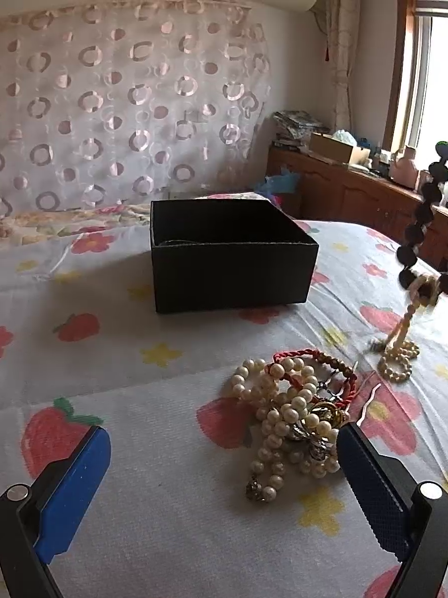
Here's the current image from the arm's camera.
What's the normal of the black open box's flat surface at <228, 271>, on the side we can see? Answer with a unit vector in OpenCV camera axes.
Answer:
(0.21, 0.56, -0.80)
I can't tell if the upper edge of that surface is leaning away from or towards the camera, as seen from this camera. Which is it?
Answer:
Towards
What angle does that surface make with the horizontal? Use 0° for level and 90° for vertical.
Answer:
89°
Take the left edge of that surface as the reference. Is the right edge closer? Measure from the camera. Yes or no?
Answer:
No
